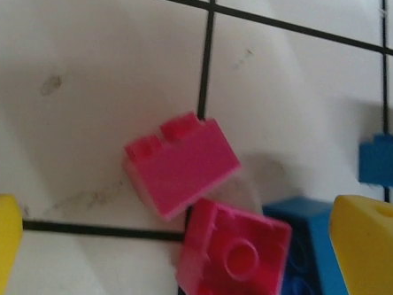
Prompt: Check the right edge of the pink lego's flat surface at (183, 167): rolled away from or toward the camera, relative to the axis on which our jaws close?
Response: Away from the camera.

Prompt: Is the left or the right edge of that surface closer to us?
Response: The left edge.

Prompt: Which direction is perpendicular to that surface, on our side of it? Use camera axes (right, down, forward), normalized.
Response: (0.31, -0.03, -0.95)

